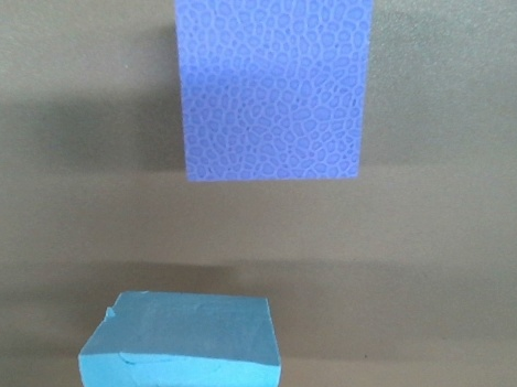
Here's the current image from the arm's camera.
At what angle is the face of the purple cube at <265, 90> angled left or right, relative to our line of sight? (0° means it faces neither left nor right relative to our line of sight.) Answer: 1° right
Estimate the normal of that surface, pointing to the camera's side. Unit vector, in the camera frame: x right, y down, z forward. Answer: (0.00, 0.26, -0.97)
